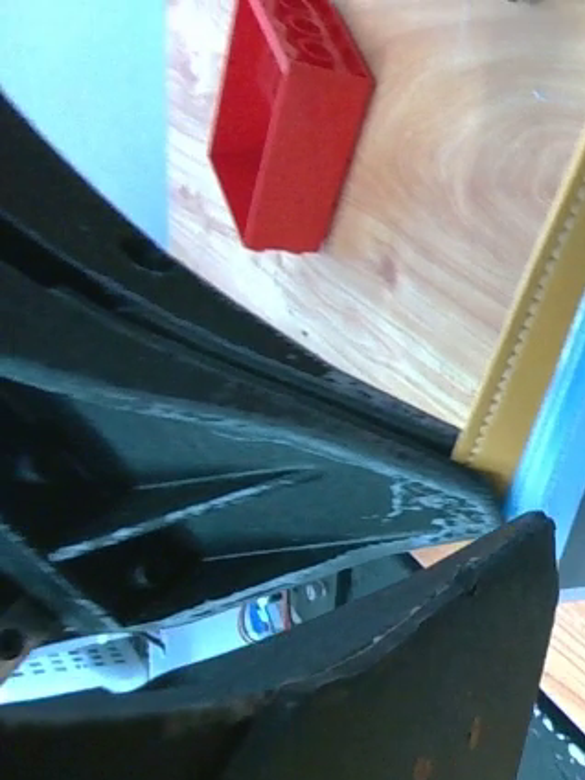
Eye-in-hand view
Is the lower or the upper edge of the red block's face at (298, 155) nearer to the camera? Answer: Upper
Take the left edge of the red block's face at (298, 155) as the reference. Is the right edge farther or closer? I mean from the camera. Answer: Farther
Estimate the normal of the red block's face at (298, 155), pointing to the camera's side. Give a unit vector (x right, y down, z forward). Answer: x=0.25, y=0.74, z=-0.63
